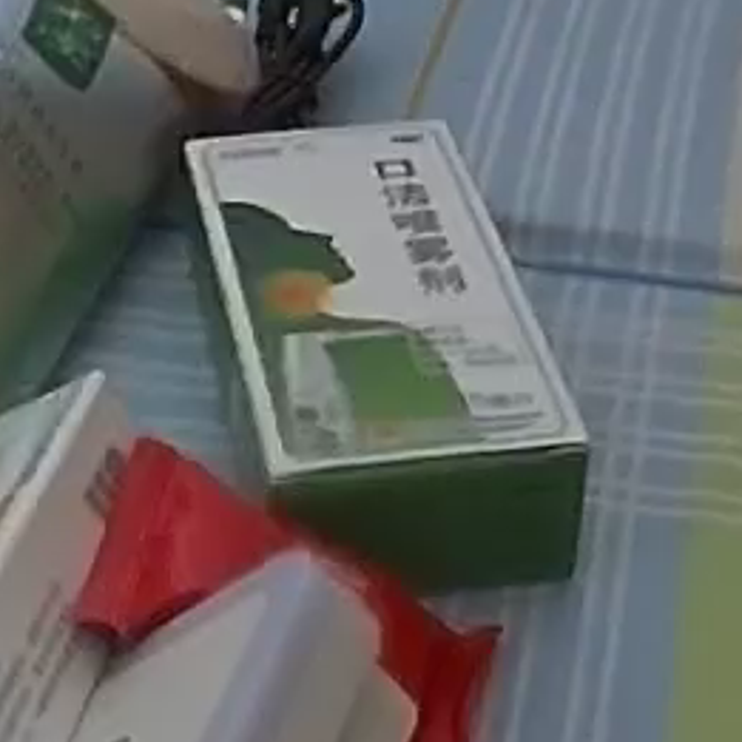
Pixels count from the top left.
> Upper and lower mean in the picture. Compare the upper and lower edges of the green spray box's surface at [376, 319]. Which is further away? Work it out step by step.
Normal (right, down, forward): x=0.02, y=-0.80, z=-0.59
Result: Upper.
